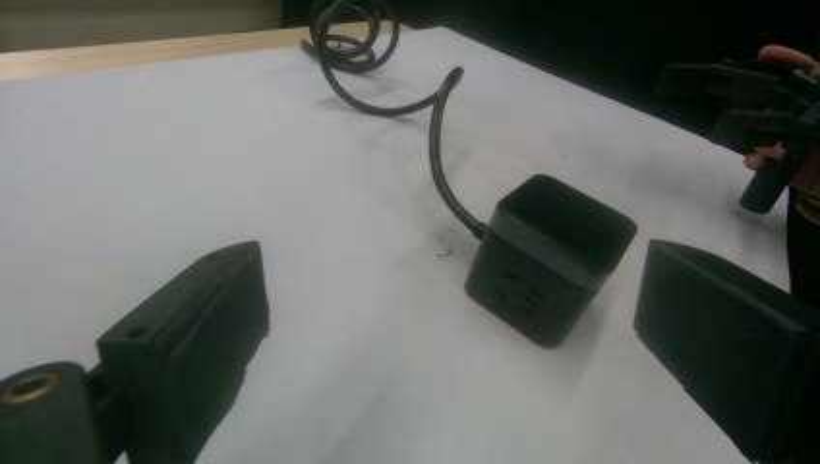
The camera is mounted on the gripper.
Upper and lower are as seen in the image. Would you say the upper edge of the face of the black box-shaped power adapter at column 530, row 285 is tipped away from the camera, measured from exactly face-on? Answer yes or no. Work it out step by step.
Normal (right, down, forward): [-0.60, 0.39, -0.70]
Result: No.

